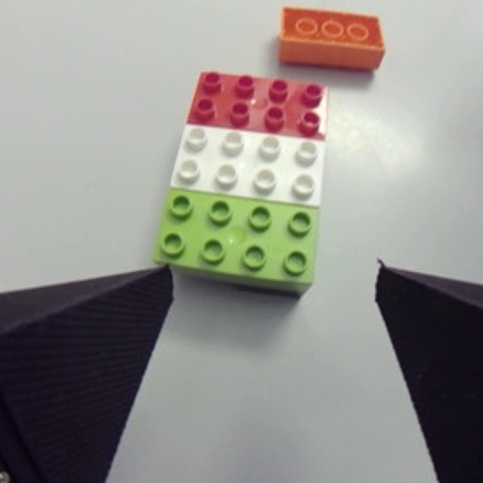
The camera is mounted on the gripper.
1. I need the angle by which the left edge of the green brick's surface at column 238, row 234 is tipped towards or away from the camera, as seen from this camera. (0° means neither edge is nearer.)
away by 1°
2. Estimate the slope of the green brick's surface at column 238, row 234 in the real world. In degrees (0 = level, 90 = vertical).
2°
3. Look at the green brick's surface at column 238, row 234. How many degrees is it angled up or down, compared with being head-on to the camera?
up by 15°
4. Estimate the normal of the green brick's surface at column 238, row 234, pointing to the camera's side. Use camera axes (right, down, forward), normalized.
x=0.00, y=-0.25, z=-0.97
